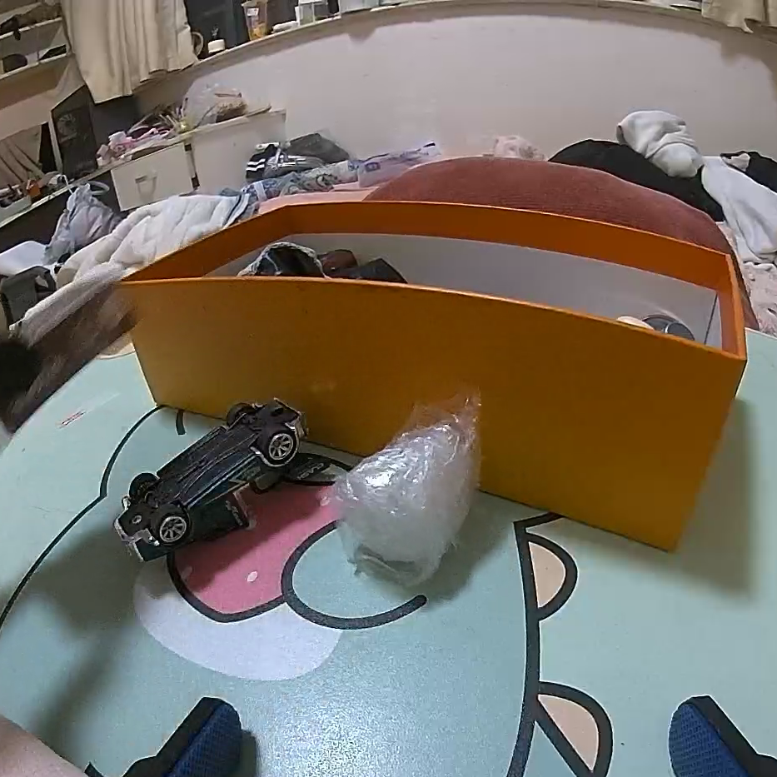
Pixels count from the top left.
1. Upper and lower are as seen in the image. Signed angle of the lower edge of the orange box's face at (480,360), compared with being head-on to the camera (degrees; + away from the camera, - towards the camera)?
28
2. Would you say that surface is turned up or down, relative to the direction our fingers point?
down
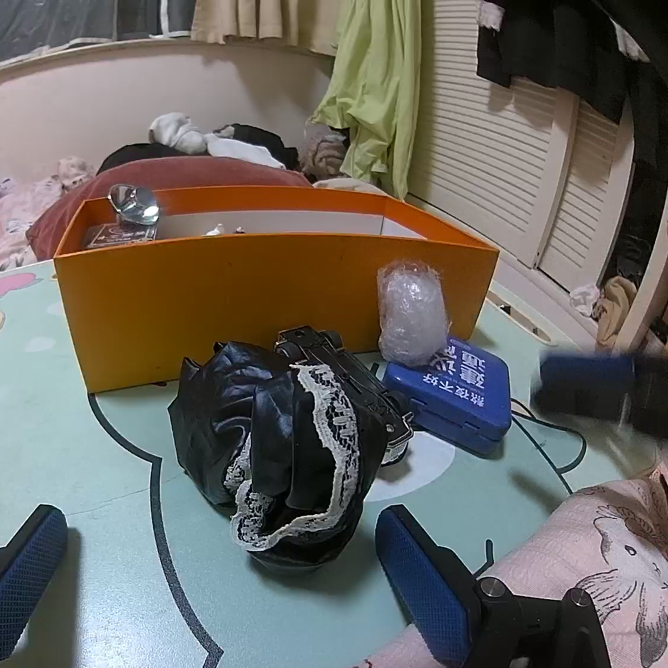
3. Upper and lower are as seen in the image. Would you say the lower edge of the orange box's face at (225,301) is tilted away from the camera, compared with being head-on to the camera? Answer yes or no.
yes
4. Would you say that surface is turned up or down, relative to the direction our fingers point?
down
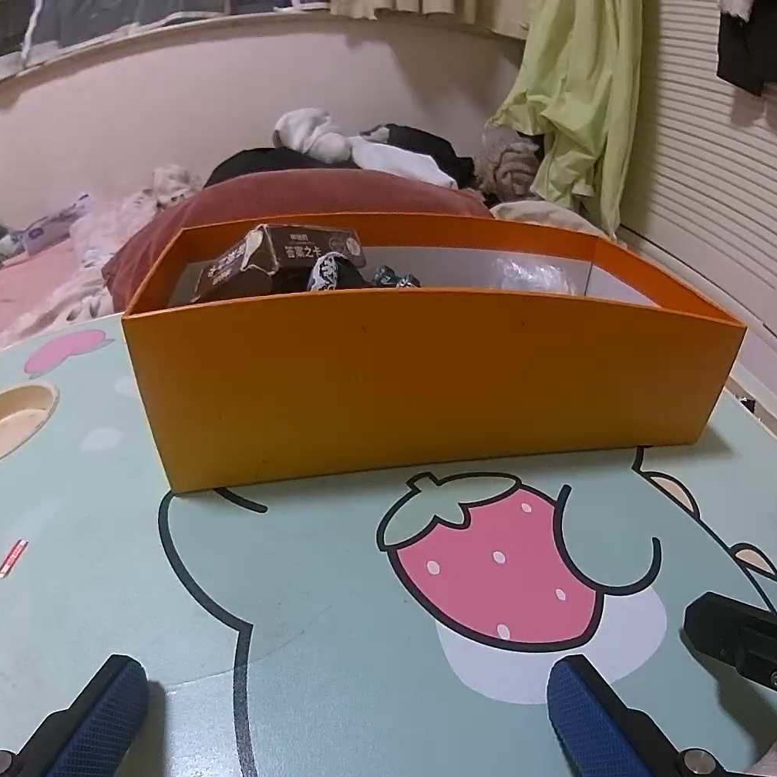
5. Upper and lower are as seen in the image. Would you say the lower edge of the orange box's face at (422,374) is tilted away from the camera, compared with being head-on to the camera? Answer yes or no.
yes
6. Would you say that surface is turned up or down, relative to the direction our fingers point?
down
